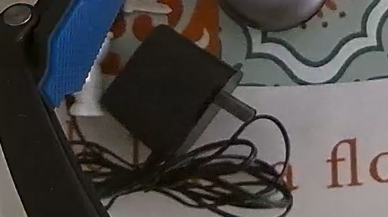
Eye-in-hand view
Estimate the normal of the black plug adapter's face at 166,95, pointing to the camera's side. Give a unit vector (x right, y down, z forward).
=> x=-0.26, y=0.01, z=-0.97
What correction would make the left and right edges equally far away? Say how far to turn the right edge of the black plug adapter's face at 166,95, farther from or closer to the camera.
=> turn it farther from the camera by 19°
